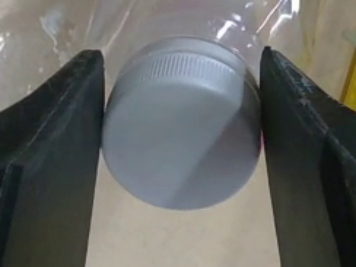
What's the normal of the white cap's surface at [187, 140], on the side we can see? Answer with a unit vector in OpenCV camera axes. (-0.03, 0.60, -0.80)
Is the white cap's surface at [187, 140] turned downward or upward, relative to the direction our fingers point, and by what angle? Up by 27 deg
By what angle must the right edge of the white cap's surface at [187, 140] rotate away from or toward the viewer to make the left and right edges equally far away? Turn it away from the viewer by 1 deg
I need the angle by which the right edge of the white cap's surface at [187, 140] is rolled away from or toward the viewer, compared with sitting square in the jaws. Toward by 1 deg
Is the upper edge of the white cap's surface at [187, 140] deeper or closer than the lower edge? Closer
